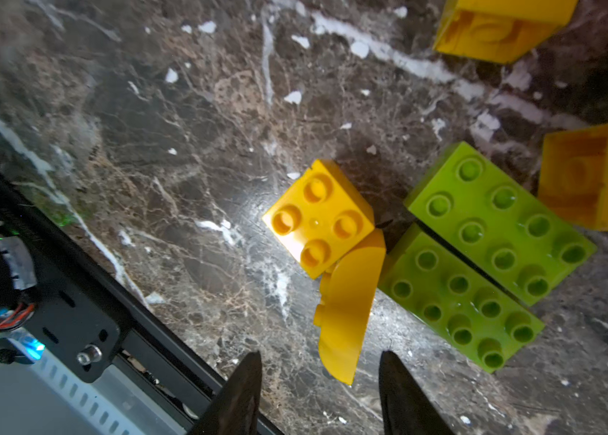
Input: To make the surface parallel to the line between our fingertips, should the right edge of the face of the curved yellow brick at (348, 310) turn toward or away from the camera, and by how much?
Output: Turn it 11° away from the camera.
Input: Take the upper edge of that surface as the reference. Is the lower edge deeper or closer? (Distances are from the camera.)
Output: Deeper.
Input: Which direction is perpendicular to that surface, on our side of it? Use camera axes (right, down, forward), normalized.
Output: [-0.25, 0.20, -0.95]
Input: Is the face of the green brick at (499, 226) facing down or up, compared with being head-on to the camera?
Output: Down.
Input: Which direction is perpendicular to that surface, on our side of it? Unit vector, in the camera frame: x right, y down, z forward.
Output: [-0.23, 0.20, -0.95]
